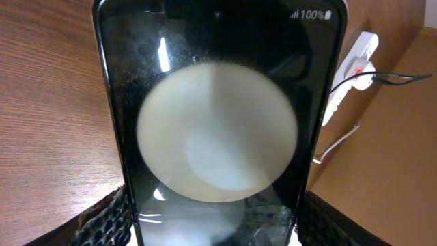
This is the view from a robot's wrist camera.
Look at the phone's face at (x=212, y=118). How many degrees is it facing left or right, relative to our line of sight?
0°
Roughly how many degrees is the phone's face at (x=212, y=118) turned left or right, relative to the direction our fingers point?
right by 1°
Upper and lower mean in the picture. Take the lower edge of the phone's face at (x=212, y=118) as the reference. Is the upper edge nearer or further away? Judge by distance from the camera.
nearer
